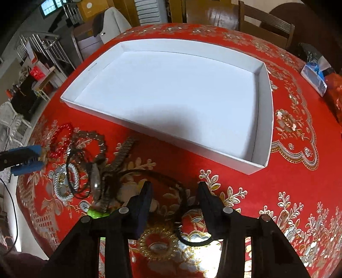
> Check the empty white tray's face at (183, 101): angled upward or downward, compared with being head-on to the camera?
Up
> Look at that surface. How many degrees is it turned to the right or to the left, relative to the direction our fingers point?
Left by 7°
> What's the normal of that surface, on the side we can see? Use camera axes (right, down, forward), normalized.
[-0.10, -0.45, -0.89]
